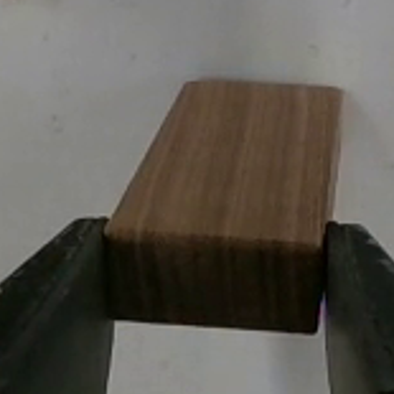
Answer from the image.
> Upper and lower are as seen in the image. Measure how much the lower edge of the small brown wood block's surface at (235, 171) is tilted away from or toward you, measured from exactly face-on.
Toward by 63°.
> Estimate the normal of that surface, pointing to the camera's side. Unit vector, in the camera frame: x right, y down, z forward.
x=0.00, y=-0.88, z=-0.47
